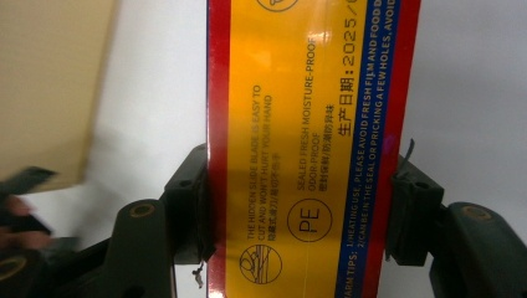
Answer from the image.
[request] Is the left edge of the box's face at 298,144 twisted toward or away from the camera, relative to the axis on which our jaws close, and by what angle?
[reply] away by 3°
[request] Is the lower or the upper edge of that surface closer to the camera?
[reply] upper
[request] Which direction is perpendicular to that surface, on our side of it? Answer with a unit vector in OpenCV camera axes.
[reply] x=-0.05, y=0.20, z=-0.98
